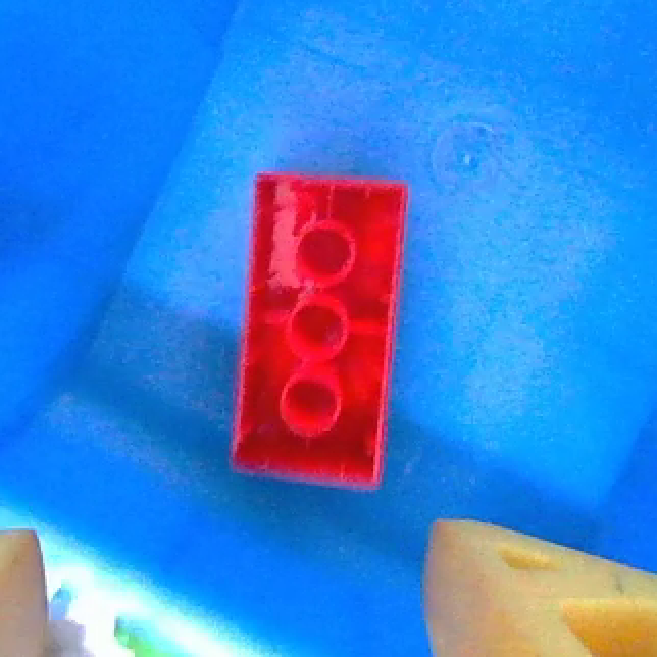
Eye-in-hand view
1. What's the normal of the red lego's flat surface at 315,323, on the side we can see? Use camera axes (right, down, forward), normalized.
x=0.00, y=0.16, z=-0.99
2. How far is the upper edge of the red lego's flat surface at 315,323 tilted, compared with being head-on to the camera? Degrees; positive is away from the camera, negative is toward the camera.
-9
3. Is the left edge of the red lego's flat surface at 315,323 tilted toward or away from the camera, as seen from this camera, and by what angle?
1 deg away
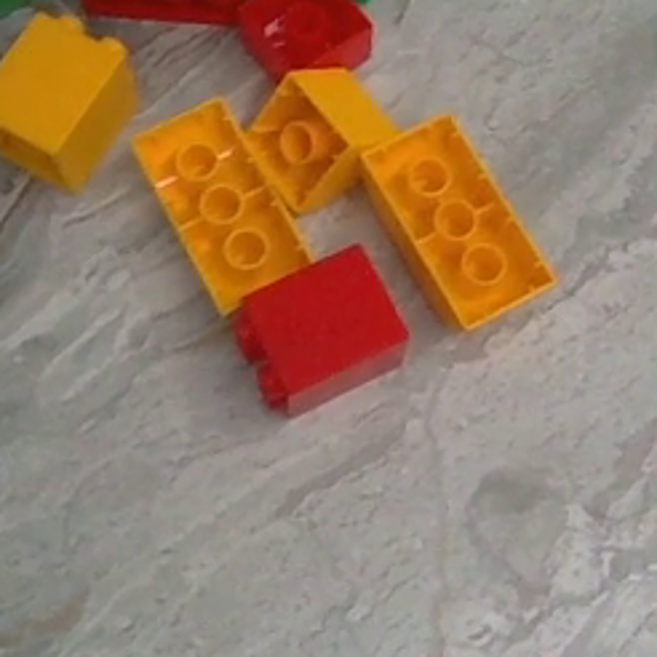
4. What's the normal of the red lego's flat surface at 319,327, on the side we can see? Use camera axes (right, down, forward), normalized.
x=0.03, y=-0.26, z=-0.97
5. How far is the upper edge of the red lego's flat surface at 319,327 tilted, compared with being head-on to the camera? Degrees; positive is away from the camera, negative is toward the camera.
15
